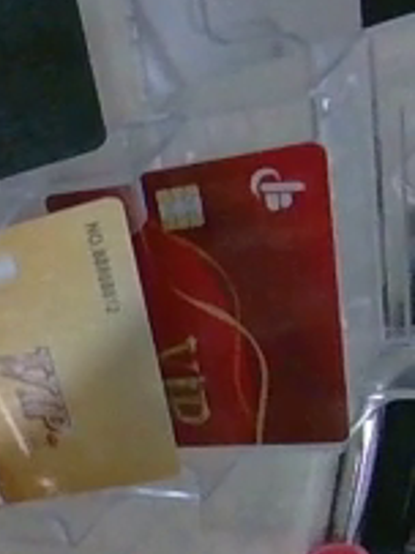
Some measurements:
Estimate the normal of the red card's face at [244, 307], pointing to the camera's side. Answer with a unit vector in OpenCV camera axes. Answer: [-0.12, 0.61, -0.78]
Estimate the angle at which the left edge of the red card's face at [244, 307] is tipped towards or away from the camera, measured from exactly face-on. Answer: 8 degrees away
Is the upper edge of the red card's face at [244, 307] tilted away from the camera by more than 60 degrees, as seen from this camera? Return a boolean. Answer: false
